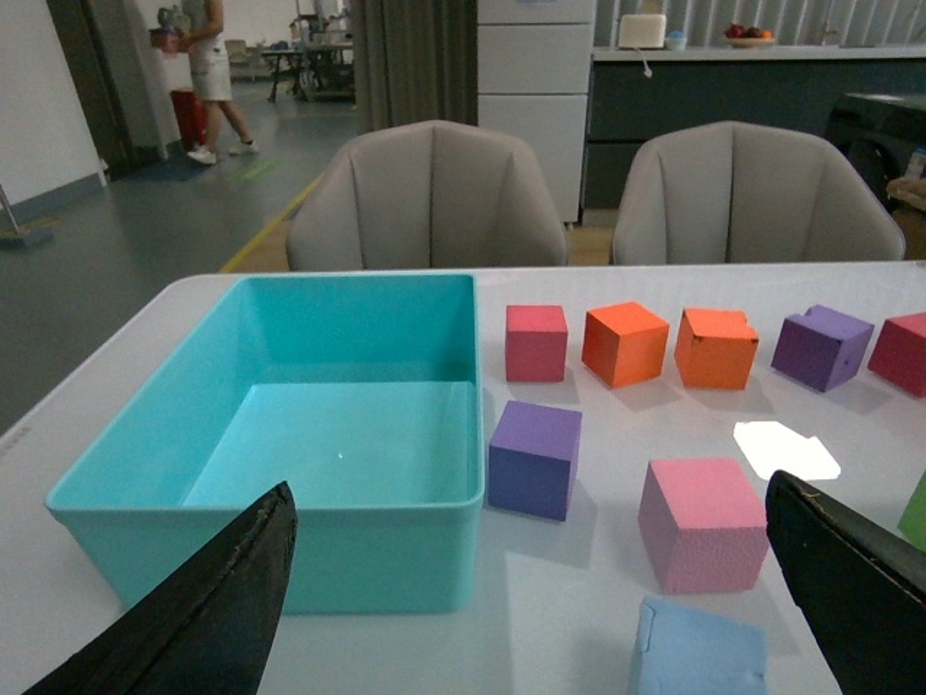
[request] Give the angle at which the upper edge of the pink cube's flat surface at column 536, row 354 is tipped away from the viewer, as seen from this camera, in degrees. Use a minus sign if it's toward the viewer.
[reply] -31
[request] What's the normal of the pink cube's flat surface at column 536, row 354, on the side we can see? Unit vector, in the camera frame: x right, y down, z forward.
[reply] (-0.08, 0.50, -0.86)
